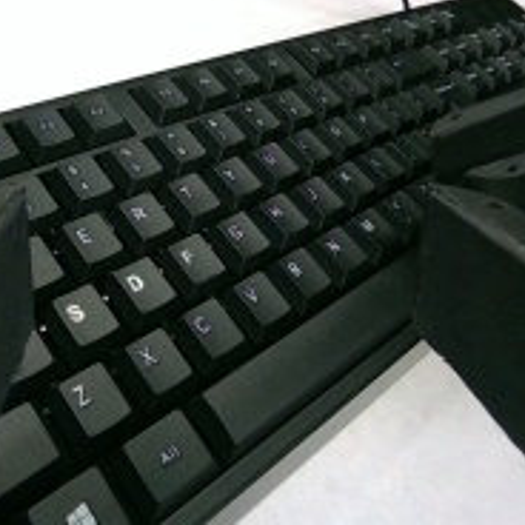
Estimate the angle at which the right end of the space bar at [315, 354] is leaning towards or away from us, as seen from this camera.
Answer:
42° away from us
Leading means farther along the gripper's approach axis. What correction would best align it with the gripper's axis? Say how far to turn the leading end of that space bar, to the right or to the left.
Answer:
Turn it 49° to the left
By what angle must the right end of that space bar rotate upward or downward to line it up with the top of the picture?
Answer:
Turn it 37° downward
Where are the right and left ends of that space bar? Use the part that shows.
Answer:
[426, 269] and [204, 438]
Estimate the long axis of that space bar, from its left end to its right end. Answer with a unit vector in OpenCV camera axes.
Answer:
[0.66, -0.38, 0.65]
